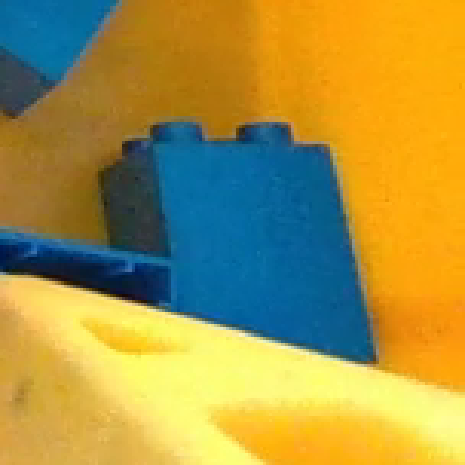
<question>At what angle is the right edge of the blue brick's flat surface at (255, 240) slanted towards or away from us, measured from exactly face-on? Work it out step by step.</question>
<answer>Normal (right, down, forward): [0.37, -0.16, -0.92]
Result: Away from us by 23 degrees.</answer>
